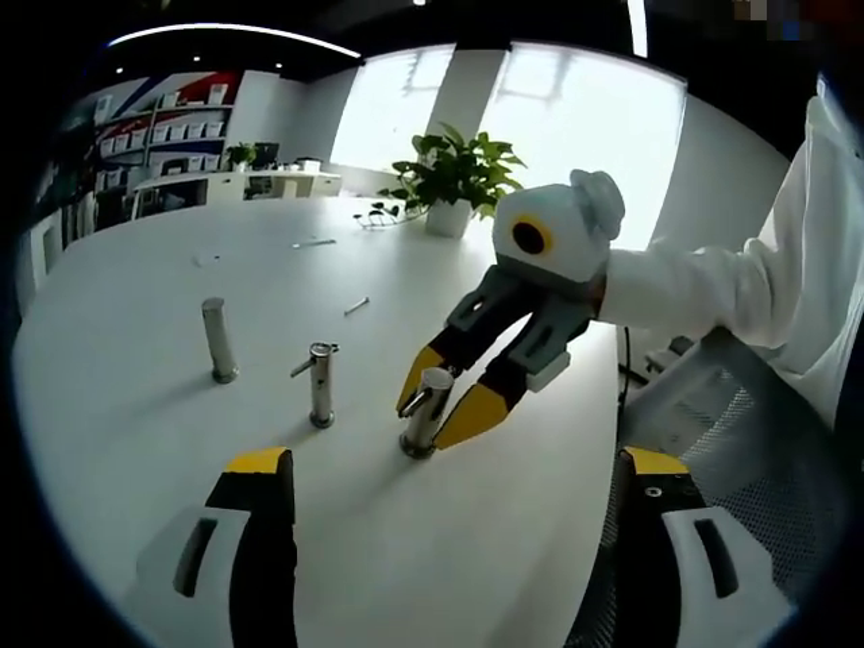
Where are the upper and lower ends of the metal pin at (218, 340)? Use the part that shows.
(211, 298) and (228, 382)
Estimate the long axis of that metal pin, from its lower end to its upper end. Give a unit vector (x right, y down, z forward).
(0.23, -0.85, -0.48)
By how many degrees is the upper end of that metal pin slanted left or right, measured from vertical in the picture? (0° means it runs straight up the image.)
Left by 12 deg.
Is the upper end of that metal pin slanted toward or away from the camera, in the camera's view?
Toward the camera.
